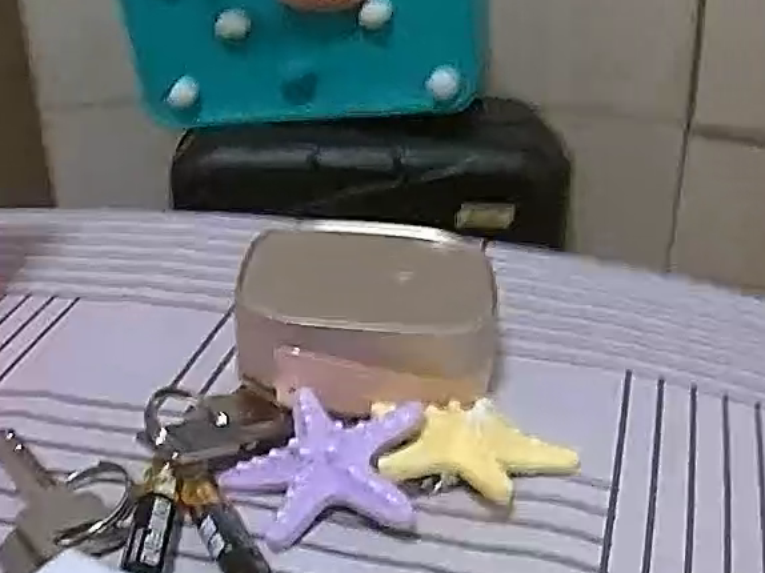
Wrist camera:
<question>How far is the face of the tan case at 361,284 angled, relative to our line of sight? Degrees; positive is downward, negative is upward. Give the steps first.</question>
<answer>Normal (right, down, forward): x=0.07, y=-0.89, z=-0.46
Result: -63</answer>
